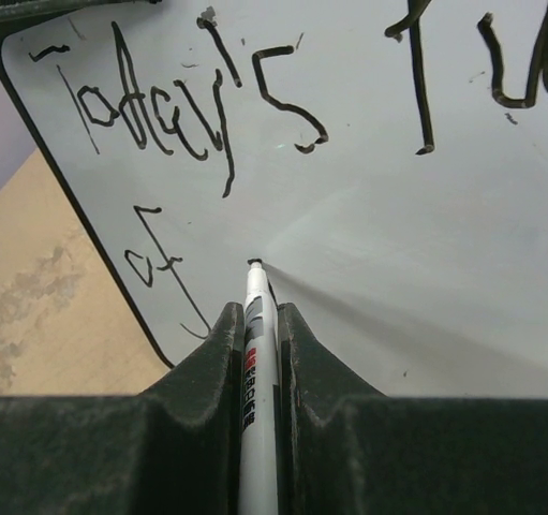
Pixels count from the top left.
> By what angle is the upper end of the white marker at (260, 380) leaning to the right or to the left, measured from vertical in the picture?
0 degrees
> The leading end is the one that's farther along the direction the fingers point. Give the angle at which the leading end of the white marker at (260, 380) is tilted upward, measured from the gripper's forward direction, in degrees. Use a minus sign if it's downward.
-26
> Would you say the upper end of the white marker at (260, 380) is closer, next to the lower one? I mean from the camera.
no
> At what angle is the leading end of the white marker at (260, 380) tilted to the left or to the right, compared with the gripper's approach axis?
1 degree to the left
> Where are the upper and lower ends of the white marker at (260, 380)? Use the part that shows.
(259, 260) and (261, 514)
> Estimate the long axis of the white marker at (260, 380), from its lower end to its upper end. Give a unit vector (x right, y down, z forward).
(-0.03, -0.33, 0.94)
